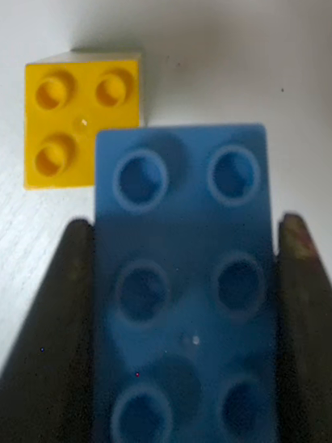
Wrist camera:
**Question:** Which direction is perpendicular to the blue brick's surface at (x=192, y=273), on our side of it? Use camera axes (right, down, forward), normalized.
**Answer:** [0.01, 0.14, -0.99]

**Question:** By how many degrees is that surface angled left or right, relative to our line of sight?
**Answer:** right by 3 deg

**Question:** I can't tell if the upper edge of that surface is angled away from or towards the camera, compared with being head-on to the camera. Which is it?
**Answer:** towards

